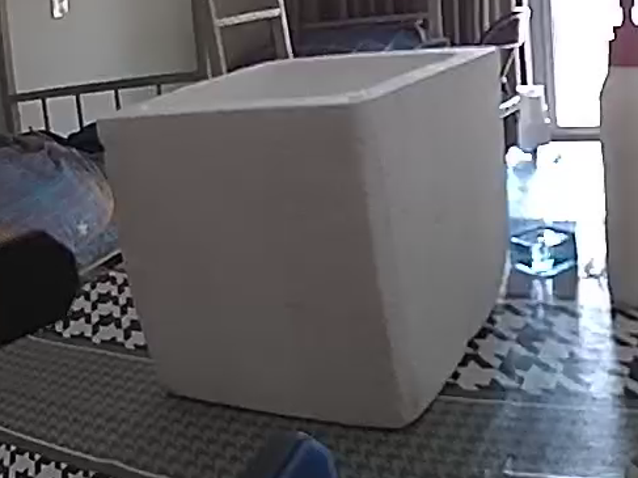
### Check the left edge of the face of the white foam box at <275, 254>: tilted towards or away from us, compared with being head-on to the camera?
Away.

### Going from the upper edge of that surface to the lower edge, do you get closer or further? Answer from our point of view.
Further.

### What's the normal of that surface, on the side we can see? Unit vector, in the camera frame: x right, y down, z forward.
(-0.51, 0.35, -0.78)

